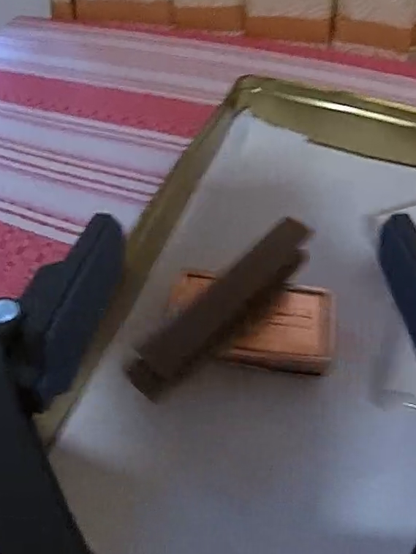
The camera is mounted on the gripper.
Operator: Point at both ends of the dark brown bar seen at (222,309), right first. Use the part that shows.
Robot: (308,229) and (133,384)
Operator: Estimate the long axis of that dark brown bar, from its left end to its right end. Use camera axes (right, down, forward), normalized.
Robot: (0.71, -0.61, 0.35)
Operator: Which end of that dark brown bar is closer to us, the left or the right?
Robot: Left.
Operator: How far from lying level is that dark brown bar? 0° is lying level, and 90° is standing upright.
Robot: 6°.
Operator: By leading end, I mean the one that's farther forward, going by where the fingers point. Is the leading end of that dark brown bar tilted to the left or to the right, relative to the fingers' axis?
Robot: Right.
